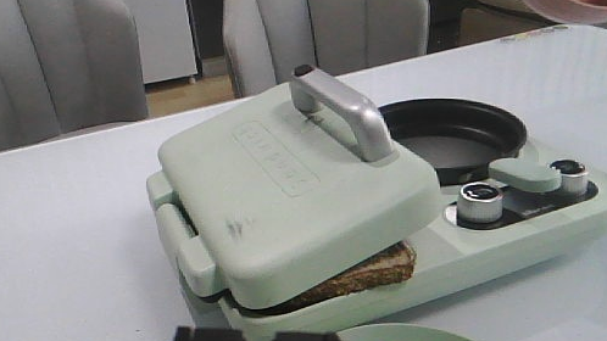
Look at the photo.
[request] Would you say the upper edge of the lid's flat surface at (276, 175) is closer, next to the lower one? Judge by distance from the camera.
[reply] No.
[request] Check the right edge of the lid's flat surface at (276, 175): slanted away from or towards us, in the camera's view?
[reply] Towards.
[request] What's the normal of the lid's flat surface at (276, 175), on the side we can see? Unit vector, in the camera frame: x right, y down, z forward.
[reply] x=-0.28, y=-0.80, z=-0.53
